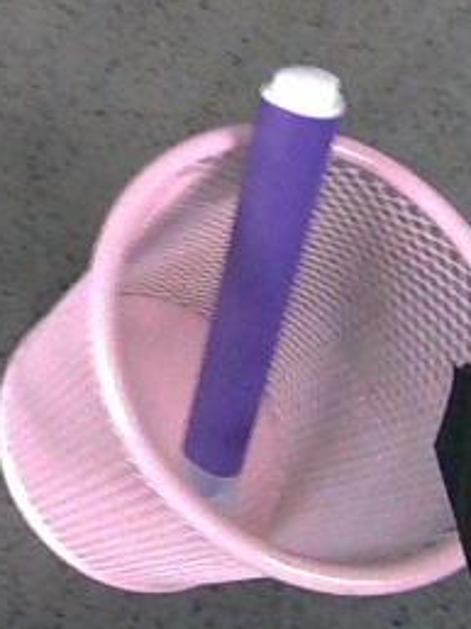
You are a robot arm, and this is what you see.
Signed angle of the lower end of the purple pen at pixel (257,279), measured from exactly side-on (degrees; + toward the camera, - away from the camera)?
-32

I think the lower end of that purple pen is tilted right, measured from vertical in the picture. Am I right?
no

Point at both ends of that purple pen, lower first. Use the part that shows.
(200,489) and (313,68)

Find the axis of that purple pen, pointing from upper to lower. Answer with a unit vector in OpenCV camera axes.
[-0.22, 0.81, 0.54]

